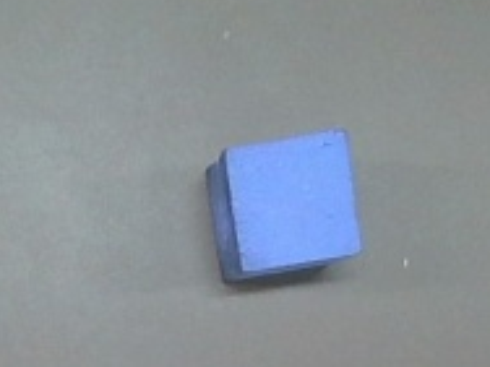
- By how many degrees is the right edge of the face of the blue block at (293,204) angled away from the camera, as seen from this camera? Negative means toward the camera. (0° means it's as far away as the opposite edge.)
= 10
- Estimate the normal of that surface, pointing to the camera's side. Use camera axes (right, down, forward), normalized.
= [0.14, -0.02, -0.99]
